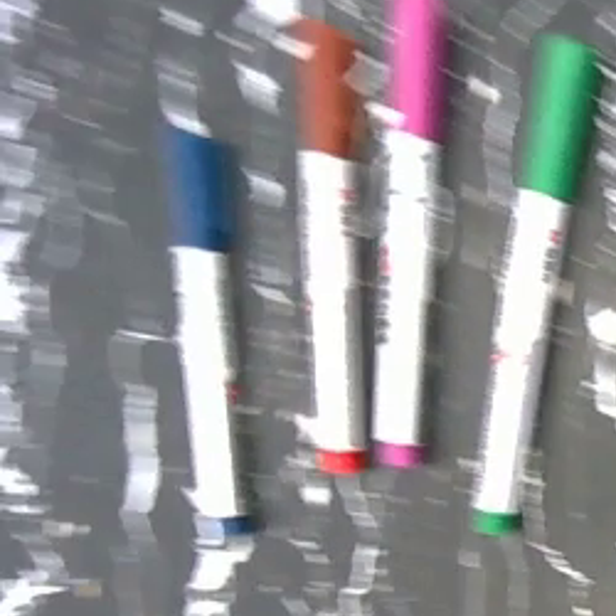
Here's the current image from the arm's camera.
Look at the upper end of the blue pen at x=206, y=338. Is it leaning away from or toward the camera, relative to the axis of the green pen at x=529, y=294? Away
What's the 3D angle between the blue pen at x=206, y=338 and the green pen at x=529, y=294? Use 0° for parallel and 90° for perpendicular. 15 degrees
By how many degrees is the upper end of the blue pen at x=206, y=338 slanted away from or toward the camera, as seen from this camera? 4 degrees away
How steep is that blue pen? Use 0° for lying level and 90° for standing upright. 0 degrees
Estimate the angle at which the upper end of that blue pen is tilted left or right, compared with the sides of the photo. 4 degrees left
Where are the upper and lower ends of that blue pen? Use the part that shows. x=192, y=129 and x=220, y=536
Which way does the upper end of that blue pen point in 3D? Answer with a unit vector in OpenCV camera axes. (-0.02, -0.99, 0.10)
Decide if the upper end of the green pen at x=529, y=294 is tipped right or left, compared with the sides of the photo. Right
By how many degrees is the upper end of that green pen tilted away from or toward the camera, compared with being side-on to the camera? 3 degrees toward
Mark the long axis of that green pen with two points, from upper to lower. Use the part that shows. x=574, y=40 and x=489, y=534
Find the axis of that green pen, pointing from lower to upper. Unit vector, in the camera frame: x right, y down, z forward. (0.15, -0.98, -0.10)
